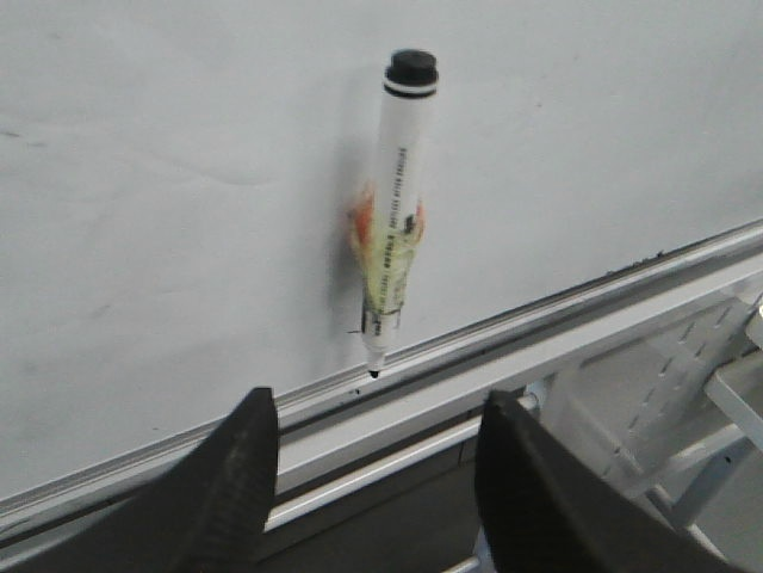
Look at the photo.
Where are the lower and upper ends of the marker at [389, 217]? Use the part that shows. [371, 377] and [409, 49]
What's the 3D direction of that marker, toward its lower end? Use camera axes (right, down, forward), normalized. (-0.09, 0.76, 0.65)
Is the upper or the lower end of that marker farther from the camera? the lower end
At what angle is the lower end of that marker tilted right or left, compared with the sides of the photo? left by 7°
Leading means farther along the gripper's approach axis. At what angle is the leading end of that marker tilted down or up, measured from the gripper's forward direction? down by 72°
